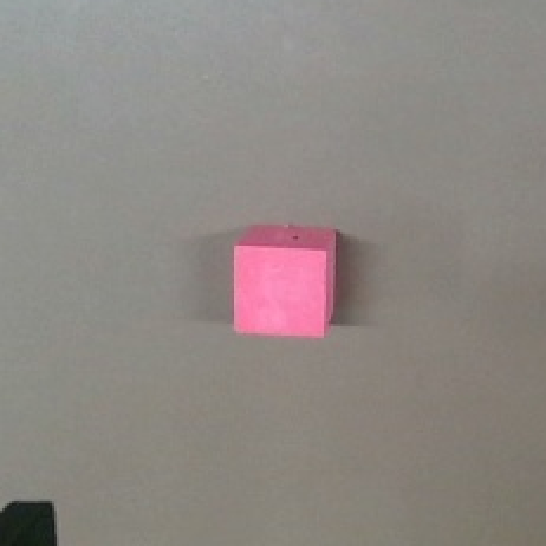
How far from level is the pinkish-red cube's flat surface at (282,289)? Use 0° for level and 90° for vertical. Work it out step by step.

Normal (right, down, forward): [-0.20, 0.22, -0.95]
Up: [-0.15, 0.26, -0.96]
Result: 4 degrees

